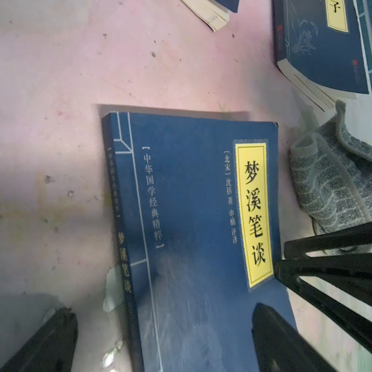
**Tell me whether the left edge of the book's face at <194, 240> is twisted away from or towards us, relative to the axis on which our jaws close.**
towards

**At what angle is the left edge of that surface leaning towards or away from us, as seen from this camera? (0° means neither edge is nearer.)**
42° towards

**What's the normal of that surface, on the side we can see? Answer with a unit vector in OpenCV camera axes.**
[0.64, -0.06, -0.77]

